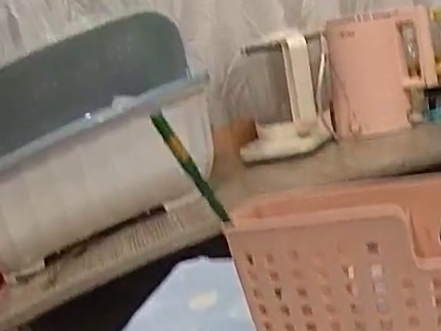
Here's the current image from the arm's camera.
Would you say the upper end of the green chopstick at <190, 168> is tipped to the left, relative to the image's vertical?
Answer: yep
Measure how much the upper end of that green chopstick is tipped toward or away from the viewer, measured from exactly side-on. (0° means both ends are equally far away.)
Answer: toward by 20°
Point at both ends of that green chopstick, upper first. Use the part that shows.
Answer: <153, 113> and <228, 224>
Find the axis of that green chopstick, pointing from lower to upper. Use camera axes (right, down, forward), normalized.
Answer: [-0.52, -0.78, -0.36]
